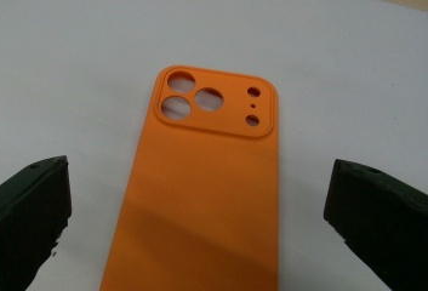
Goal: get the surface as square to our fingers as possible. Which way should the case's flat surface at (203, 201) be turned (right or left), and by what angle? Turn it 1 degree right.
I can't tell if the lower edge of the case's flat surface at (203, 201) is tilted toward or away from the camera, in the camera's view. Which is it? Toward.
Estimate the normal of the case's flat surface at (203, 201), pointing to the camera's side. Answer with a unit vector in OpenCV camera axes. [0.14, -0.43, -0.89]
